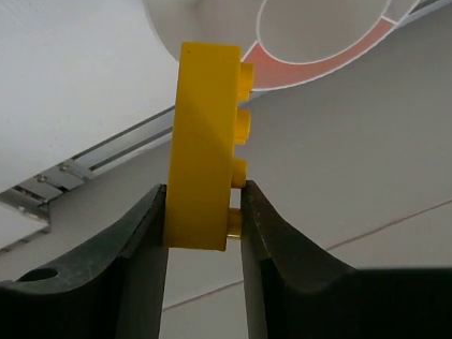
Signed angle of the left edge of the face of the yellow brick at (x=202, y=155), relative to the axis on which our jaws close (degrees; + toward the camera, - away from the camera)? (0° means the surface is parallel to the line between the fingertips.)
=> 2
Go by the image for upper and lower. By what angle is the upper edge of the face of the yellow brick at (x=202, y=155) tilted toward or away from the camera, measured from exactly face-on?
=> away by 3°
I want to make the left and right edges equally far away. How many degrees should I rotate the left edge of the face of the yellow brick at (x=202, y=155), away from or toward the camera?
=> 0°
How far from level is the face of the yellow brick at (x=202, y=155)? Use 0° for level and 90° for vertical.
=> 60°
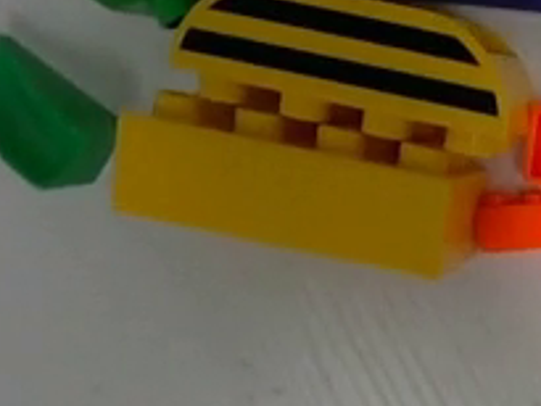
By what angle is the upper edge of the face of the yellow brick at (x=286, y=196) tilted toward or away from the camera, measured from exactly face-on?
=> toward by 6°
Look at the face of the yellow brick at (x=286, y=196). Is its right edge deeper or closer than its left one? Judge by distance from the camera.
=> closer
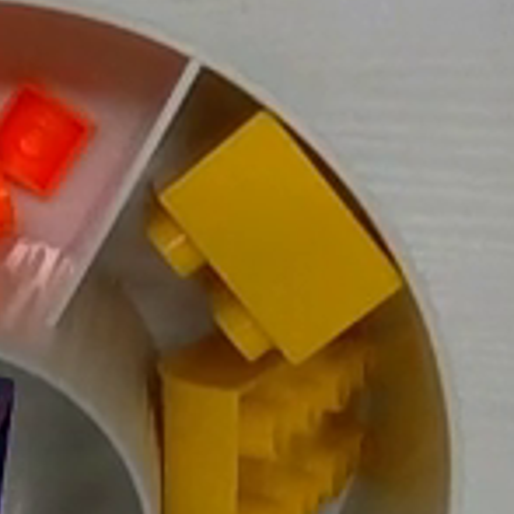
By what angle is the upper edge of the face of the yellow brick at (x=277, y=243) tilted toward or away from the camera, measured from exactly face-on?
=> toward by 6°
